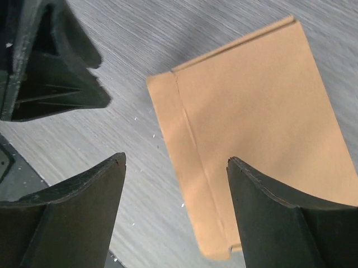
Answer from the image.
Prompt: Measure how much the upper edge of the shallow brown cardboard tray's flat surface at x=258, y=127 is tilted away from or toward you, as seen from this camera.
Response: Toward me by 1°.

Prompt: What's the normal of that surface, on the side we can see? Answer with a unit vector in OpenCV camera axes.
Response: [-0.29, 0.04, -0.96]

